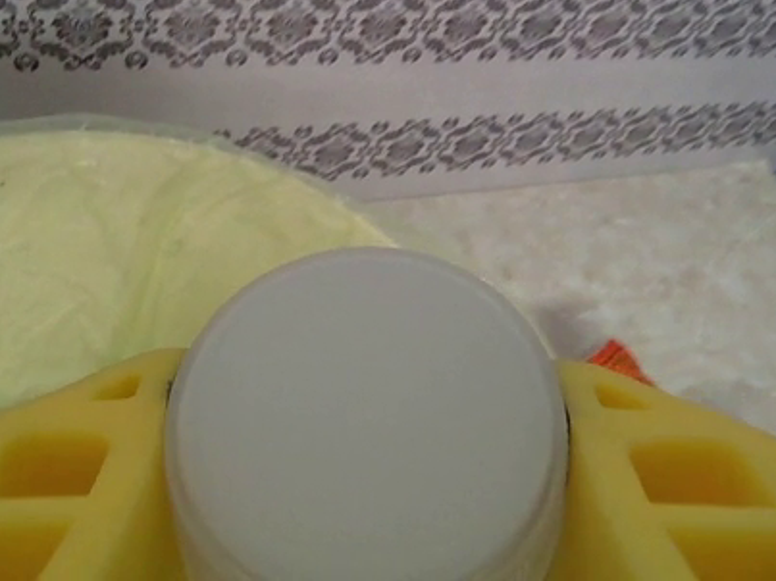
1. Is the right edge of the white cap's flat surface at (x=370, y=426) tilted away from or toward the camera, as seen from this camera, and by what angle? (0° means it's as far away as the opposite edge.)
away by 2°
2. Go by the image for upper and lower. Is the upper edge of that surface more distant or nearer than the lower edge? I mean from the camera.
more distant
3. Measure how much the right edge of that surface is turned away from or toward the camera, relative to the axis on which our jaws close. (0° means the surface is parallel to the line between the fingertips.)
away by 1°
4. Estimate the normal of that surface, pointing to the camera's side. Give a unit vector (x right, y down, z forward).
x=0.04, y=-0.57, z=-0.82
